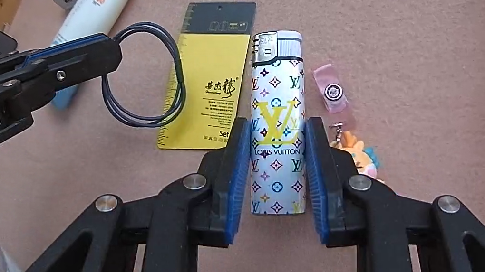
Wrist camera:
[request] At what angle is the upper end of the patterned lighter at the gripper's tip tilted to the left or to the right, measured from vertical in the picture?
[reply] 1 degree right
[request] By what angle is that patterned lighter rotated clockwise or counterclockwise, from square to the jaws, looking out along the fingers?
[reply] 1 degree CW
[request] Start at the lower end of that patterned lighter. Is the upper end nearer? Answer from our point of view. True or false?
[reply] false
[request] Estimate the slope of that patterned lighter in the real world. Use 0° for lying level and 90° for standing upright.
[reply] 2 degrees
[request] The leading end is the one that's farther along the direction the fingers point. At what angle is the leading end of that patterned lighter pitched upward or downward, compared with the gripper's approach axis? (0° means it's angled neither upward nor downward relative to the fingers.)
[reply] 54 degrees up
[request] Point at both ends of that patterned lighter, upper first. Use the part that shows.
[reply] (x=277, y=31) and (x=275, y=214)
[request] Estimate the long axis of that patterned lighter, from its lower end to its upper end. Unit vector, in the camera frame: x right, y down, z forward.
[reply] (0.04, -1.00, 0.08)
